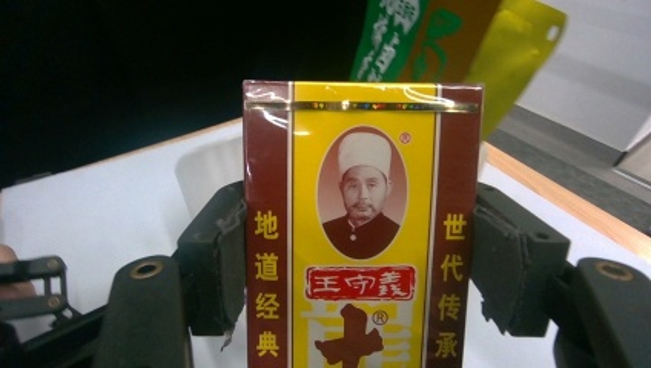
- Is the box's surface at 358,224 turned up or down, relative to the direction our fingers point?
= up
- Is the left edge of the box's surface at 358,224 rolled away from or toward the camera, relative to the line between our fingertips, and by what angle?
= 1 degree toward
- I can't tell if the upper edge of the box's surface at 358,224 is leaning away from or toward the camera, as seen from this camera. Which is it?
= toward
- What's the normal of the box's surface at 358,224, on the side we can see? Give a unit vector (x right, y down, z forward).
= [0.02, 0.12, -0.99]
